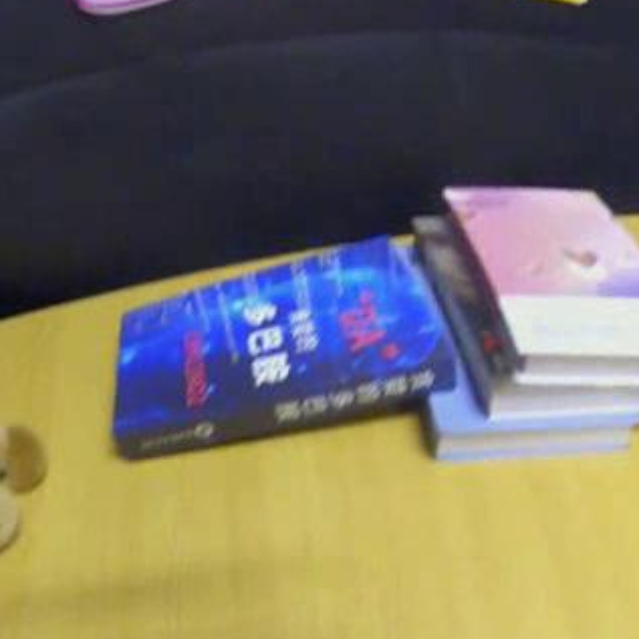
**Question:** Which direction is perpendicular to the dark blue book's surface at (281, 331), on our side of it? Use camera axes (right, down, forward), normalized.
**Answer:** x=-0.25, y=-0.75, z=-0.61

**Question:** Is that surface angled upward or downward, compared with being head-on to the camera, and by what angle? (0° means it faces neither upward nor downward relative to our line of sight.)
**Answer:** Up by 50°

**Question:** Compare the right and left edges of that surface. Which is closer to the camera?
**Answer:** Right

